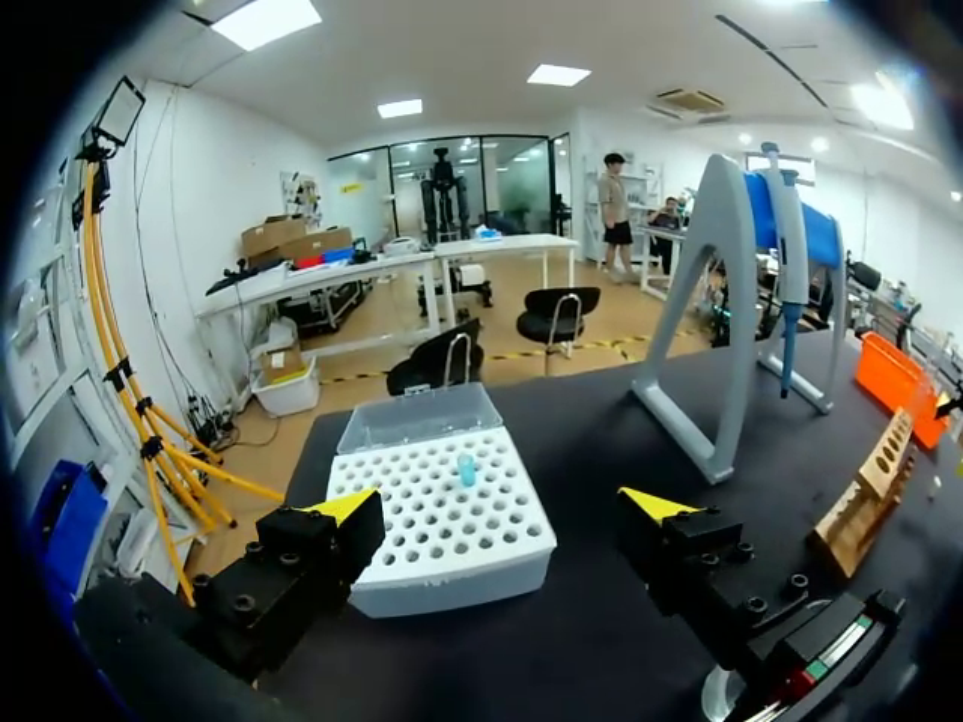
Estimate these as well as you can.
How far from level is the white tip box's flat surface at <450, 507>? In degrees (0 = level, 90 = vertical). 1 deg
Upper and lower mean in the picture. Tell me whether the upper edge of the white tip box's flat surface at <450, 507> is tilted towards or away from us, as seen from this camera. Away
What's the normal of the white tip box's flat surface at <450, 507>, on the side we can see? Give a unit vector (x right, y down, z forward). x=-0.05, y=-0.88, z=-0.46
